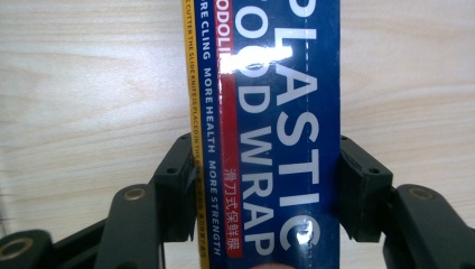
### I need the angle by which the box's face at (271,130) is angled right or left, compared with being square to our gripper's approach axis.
7° right

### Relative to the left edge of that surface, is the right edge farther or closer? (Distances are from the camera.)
farther

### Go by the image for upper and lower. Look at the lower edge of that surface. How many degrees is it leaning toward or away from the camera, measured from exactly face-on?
2° away

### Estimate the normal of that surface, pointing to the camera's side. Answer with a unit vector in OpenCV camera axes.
[0.12, 0.05, -0.99]

